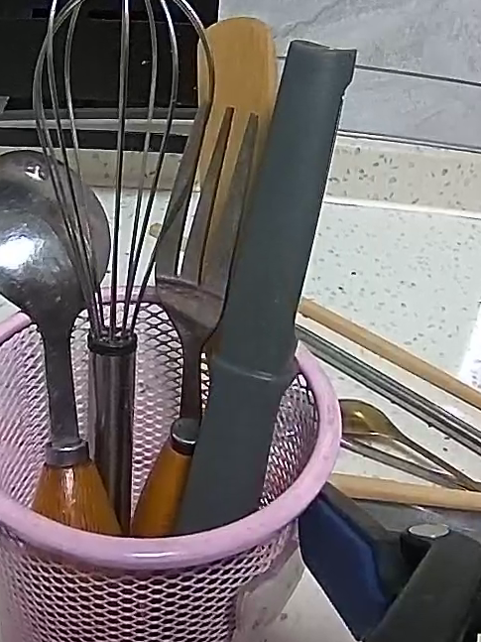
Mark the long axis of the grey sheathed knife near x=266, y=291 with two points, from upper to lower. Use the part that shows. x=316, y=42 and x=208, y=540
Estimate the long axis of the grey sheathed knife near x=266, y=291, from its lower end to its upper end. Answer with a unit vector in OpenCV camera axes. (0.22, -0.98, -0.03)
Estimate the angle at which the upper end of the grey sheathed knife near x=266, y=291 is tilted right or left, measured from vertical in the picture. right by 12 deg
